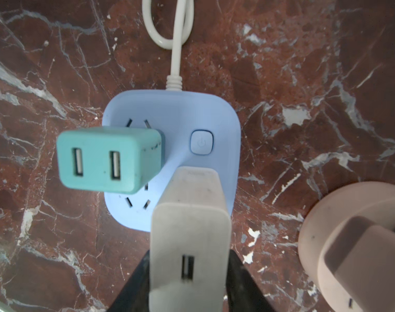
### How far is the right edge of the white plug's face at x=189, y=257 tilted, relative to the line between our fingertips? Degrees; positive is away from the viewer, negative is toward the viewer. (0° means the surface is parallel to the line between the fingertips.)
-5

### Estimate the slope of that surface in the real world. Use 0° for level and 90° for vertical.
3 degrees

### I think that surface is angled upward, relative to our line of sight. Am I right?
No

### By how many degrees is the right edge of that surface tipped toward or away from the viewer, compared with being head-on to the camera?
Toward the viewer by 5 degrees

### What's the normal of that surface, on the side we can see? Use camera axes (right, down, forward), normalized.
(-0.02, 0.15, -0.99)

